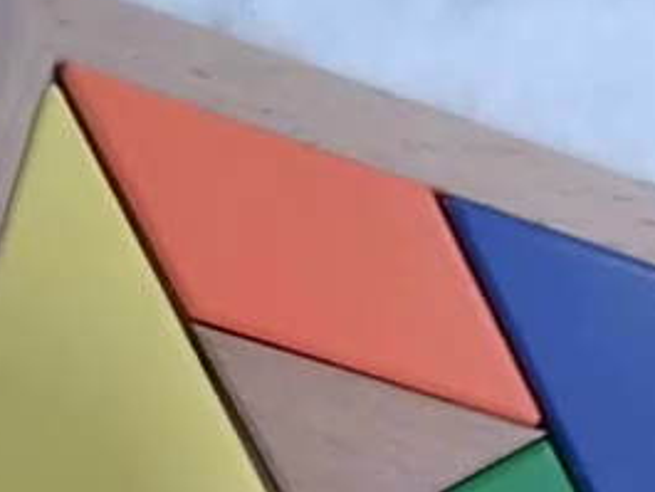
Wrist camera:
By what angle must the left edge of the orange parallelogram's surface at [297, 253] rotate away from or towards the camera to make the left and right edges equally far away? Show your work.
Normal (right, down, forward): x=0.09, y=-0.22, z=-0.97
Result: Turn it 4° away from the camera
